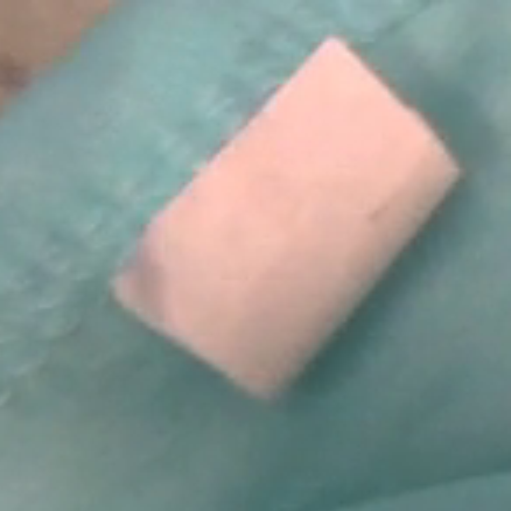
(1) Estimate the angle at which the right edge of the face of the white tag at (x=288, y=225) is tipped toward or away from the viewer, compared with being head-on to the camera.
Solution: 4 degrees toward the viewer
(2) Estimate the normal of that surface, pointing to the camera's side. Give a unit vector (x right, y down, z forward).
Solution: (-0.08, 0.00, -1.00)
